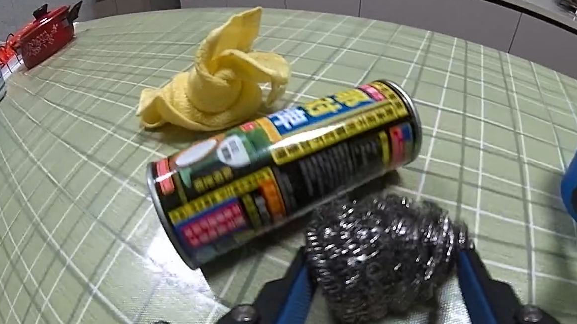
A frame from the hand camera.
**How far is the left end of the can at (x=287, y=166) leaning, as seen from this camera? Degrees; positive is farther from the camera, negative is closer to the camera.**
-15

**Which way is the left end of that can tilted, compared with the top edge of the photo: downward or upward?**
Down.

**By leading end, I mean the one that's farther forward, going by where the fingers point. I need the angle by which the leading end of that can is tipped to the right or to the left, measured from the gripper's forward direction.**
Right by 55°.

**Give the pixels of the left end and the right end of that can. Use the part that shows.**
(x=162, y=227) and (x=417, y=111)

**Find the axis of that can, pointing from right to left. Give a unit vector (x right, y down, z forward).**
x=-0.89, y=0.39, z=-0.22

